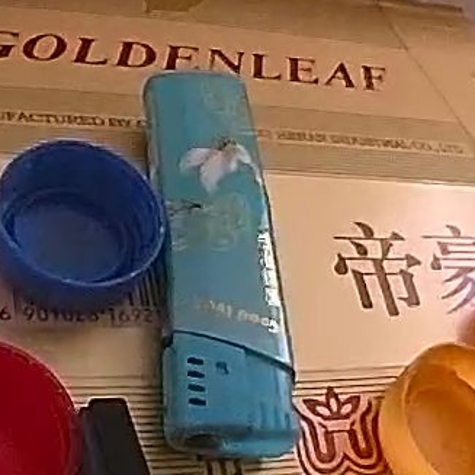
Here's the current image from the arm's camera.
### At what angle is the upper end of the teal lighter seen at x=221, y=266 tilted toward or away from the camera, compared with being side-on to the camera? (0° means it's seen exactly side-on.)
34° away

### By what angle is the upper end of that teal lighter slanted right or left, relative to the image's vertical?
4° left

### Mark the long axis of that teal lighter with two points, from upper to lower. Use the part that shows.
x=202, y=68 and x=232, y=465

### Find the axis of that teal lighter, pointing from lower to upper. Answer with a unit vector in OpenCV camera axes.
[-0.08, -0.82, 0.56]

